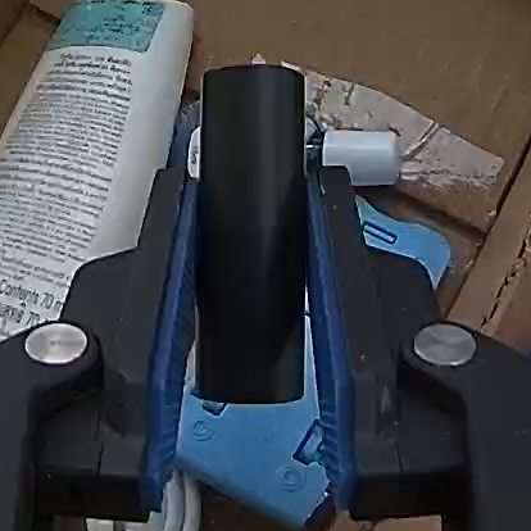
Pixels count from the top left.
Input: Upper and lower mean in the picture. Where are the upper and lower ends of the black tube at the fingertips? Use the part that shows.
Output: (257, 64) and (243, 403)
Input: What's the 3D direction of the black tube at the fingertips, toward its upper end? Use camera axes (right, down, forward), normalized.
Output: [0.04, -1.00, -0.05]
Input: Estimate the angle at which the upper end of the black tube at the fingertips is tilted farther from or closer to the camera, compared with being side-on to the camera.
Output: Closer by 1°
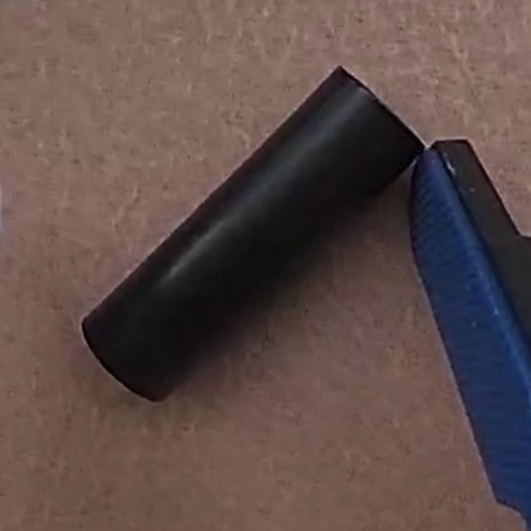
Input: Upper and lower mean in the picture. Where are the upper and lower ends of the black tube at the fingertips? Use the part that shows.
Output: (379, 99) and (108, 371)
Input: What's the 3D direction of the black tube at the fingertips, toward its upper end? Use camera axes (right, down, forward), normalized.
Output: [0.69, -0.71, -0.14]
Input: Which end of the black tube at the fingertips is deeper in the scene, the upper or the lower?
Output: Lower
